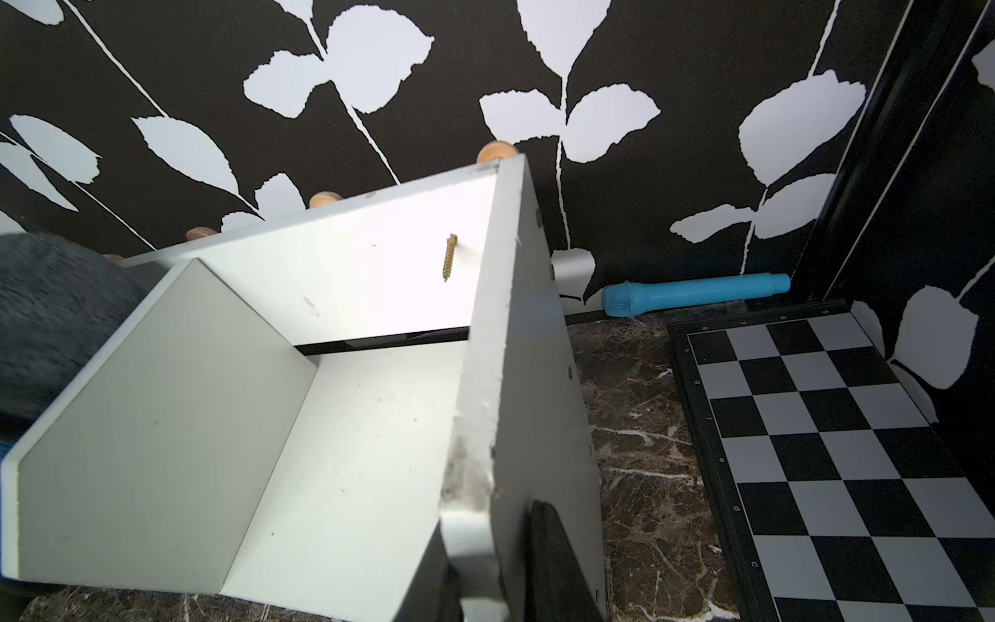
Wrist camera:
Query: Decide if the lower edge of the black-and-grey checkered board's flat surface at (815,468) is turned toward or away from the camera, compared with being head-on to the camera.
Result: Toward the camera
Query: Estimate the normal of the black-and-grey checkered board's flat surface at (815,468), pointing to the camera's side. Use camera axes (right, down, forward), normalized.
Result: x=-0.30, y=-0.62, z=-0.72
